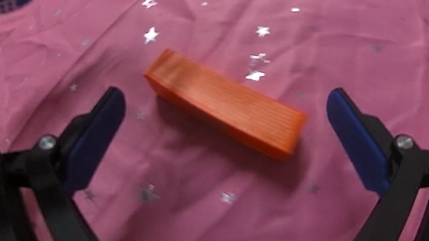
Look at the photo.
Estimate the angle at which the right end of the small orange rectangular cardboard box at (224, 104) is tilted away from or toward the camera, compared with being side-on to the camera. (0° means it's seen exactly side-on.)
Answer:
18 degrees toward.
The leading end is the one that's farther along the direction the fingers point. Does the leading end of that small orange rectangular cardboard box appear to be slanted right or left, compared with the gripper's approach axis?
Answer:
Left.
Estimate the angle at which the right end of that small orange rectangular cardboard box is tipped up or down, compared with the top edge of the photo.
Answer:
28 degrees down.
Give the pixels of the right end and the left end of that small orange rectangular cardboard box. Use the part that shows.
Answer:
(299, 141) and (151, 62)
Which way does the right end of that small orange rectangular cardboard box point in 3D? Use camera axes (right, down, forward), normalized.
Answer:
(0.83, 0.48, -0.28)
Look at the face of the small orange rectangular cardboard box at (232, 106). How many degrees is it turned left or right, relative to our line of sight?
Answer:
3 degrees left.
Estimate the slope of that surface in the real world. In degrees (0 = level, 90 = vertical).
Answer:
1 degree.
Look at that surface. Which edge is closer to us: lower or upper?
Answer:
Lower.
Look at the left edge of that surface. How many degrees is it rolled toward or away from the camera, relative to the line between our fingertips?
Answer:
5 degrees away.
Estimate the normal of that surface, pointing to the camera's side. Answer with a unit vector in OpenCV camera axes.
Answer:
(-0.12, -0.33, -0.94)
